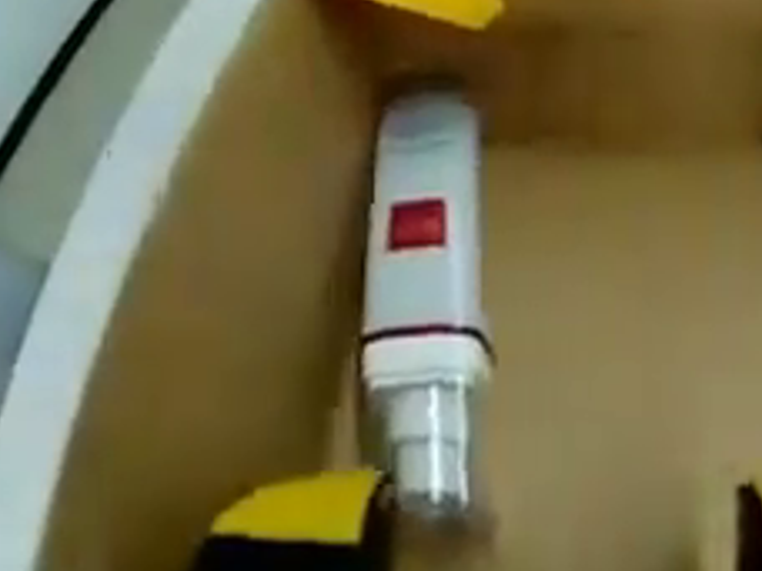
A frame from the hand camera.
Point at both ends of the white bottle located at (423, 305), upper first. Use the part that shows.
(430, 91) and (426, 519)

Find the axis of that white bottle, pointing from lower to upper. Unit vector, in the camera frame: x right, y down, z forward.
x=0.05, y=-0.87, z=0.50

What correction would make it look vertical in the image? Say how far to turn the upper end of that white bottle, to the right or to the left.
Turn it left by 1 deg.

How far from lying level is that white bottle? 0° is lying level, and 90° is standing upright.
3 deg.

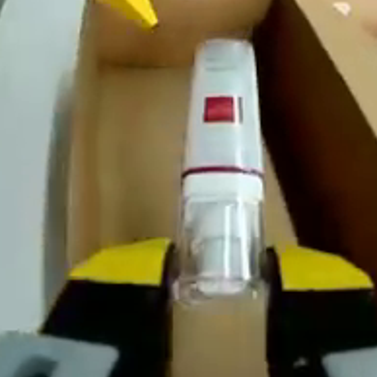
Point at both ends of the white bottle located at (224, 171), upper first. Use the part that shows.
(225, 39) and (222, 302)

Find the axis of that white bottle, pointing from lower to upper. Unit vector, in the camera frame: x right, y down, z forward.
x=0.06, y=-0.86, z=0.51

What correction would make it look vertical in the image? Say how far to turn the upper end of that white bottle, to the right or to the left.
Turn it left by 1 deg.

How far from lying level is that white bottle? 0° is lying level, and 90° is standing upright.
2 deg.

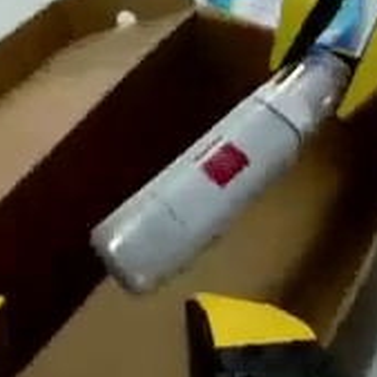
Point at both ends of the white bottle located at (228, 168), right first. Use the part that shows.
(337, 55) and (112, 273)

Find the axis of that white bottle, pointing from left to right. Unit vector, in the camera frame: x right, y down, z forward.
x=0.70, y=-0.64, z=0.31

